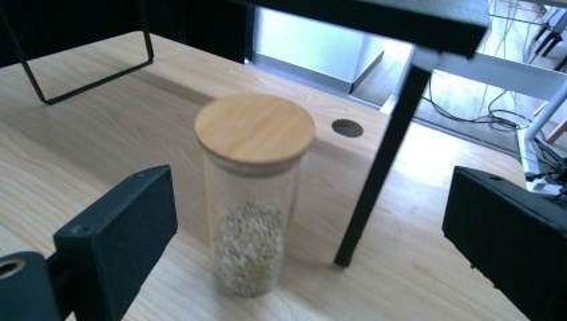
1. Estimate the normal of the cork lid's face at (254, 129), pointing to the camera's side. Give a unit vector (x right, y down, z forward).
[0.08, -0.75, -0.66]
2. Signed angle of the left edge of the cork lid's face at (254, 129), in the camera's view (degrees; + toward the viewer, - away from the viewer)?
2
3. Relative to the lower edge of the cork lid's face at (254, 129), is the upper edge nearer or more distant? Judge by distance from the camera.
More distant.
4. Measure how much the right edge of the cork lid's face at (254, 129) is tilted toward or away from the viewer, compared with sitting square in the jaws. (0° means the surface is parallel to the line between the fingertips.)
Away by 4 degrees.
